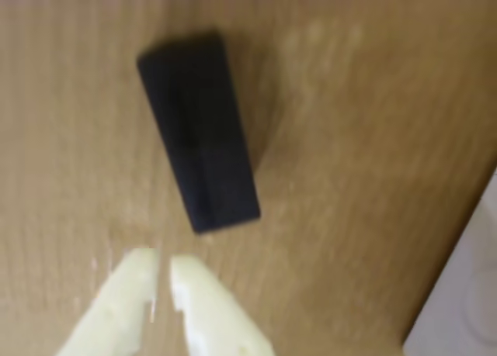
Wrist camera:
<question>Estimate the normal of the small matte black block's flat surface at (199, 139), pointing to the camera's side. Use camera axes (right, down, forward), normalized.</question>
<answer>[0.04, 0.41, -0.91]</answer>
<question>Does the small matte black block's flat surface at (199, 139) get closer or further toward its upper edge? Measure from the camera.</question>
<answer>Closer</answer>
